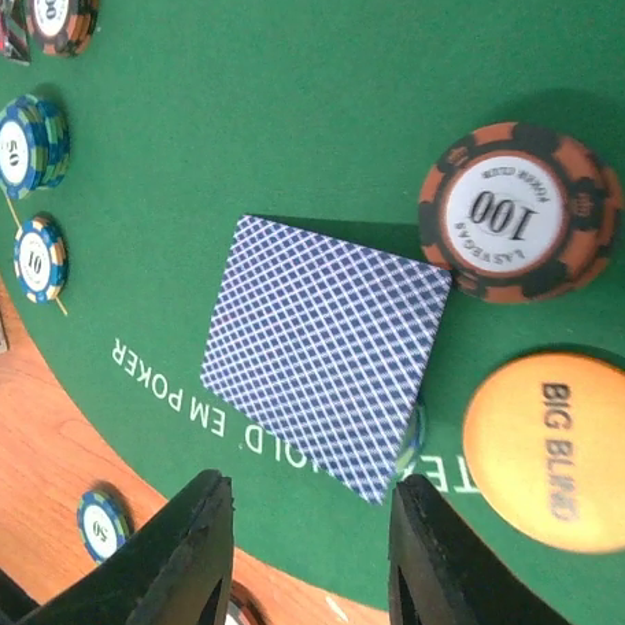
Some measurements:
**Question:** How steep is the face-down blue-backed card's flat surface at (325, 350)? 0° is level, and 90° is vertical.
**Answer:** 13°

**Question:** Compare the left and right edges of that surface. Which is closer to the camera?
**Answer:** the right edge

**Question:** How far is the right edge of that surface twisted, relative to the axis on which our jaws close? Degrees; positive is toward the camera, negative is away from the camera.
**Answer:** 41

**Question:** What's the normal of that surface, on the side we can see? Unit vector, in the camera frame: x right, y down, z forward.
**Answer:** x=-0.66, y=-0.07, z=-0.75

